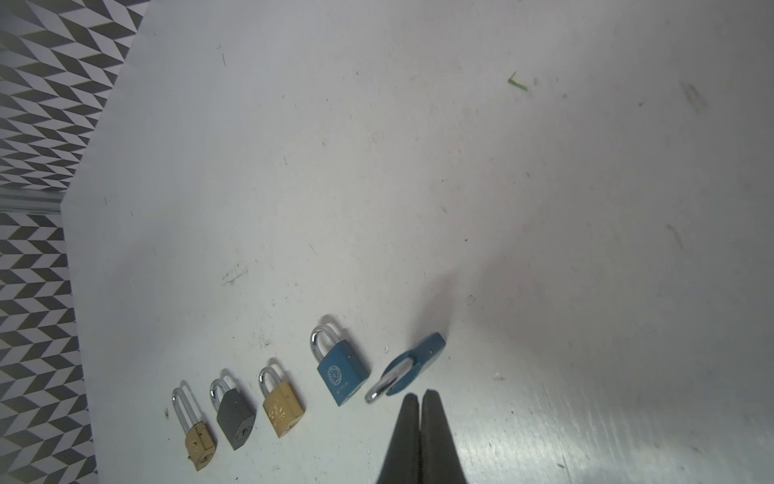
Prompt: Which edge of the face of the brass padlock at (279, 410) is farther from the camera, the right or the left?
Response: left

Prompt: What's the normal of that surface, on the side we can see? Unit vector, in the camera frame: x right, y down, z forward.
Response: (-0.47, -0.10, -0.87)

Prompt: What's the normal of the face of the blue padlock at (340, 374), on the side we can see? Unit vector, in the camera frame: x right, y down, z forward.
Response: (-0.53, -0.05, -0.85)

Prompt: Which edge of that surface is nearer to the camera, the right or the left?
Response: right

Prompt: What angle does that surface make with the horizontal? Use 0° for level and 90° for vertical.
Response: 4 degrees

